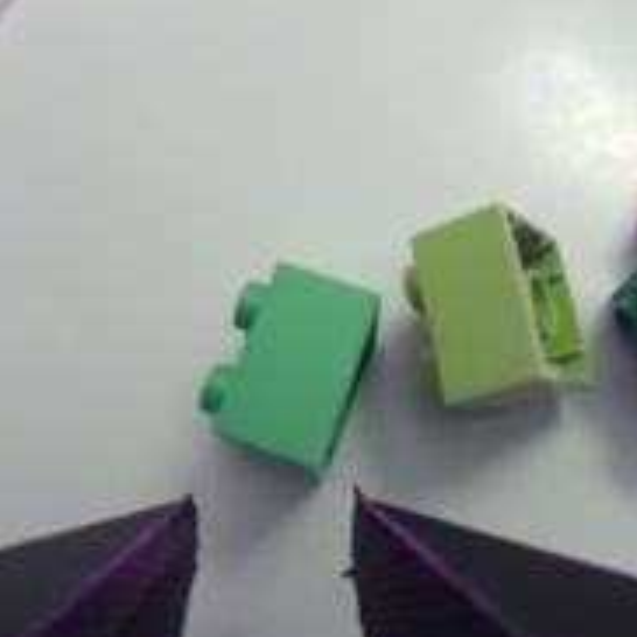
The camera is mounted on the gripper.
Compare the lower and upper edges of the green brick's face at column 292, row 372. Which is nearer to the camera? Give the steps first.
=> Normal (right, down, forward): x=-0.01, y=-0.28, z=-0.96
Result: Lower.
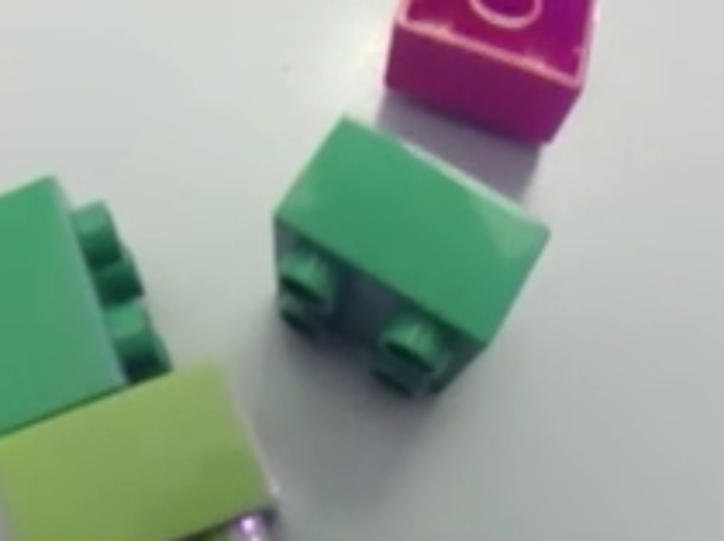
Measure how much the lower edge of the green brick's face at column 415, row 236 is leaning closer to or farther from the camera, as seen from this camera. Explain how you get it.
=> Normal (right, down, forward): x=0.08, y=-0.33, z=-0.94
Result: Closer by 22°.
